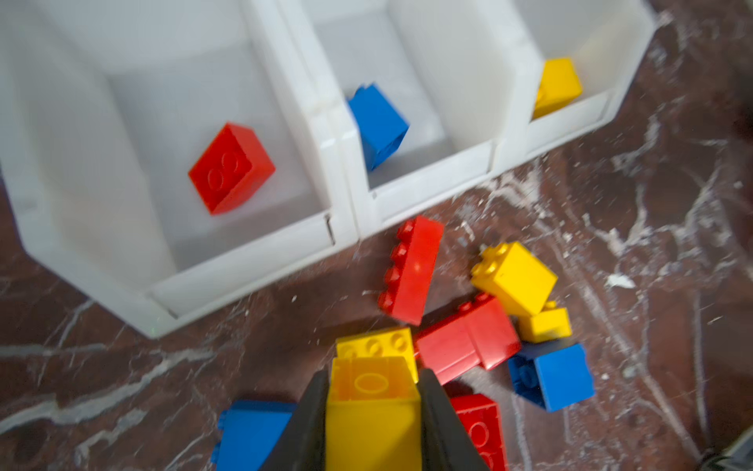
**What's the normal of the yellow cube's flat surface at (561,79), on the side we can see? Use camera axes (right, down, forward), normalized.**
[0.19, -0.16, -0.97]

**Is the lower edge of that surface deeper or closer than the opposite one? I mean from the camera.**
Closer

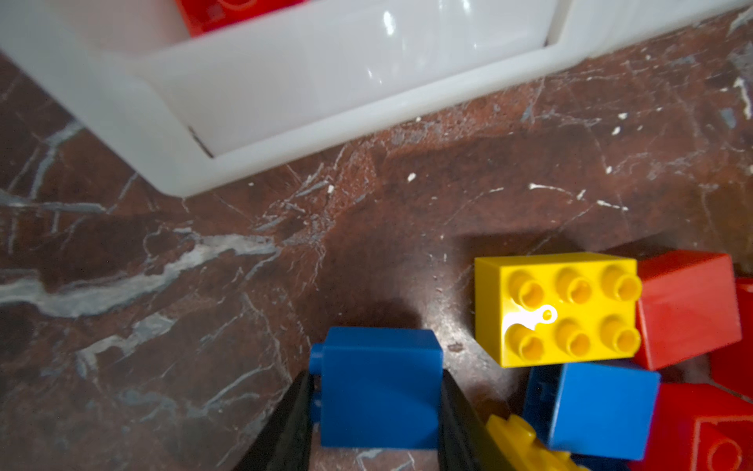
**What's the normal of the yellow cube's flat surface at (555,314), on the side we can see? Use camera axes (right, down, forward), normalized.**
[0.08, 0.06, -1.00]

